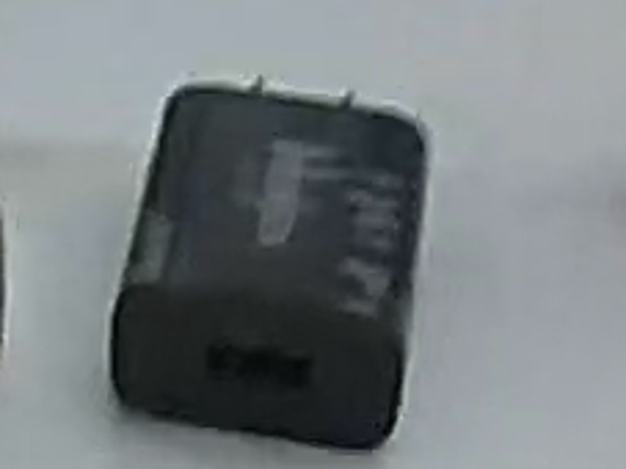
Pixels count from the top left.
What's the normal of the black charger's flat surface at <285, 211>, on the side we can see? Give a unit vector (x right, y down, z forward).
(0.10, -0.79, -0.61)
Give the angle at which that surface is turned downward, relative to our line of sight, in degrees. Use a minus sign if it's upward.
-53
